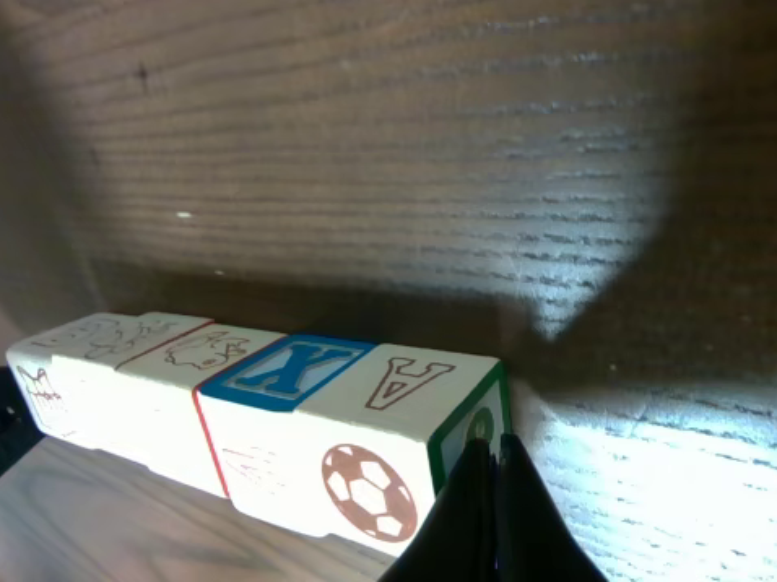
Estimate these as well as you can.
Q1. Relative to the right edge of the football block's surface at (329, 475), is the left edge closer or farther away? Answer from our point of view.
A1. Farther away.

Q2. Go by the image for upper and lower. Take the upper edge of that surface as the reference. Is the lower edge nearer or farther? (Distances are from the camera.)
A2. Farther.

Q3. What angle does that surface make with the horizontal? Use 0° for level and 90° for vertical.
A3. 2°.

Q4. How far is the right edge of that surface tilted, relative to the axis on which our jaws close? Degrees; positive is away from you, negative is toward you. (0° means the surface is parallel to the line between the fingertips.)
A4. -25

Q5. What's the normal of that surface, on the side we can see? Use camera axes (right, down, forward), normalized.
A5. (-0.56, 0.34, -0.75)

